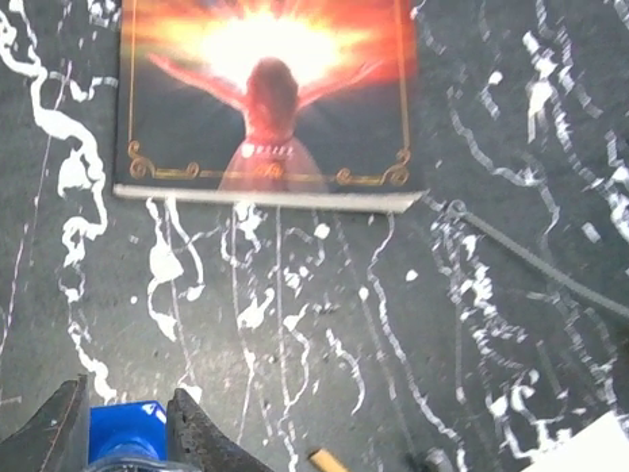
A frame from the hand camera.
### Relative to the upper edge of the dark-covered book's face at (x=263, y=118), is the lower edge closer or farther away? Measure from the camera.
closer

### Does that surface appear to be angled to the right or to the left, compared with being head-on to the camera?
to the right

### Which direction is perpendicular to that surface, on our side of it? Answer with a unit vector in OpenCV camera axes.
(0.28, -0.35, -0.89)

